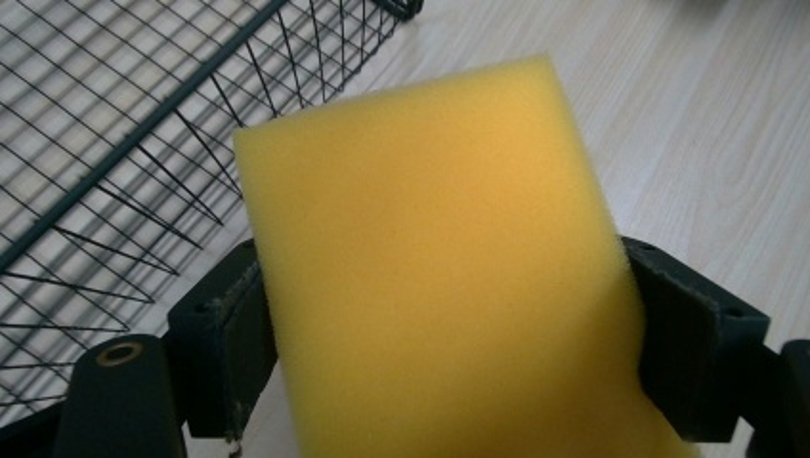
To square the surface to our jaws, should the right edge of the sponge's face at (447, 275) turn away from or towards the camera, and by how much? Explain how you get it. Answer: Normal (right, down, forward): [0.03, -0.17, -0.99]
Line between the fingertips: [1.00, 0.00, 0.00]
Result: turn it 2 deg towards the camera
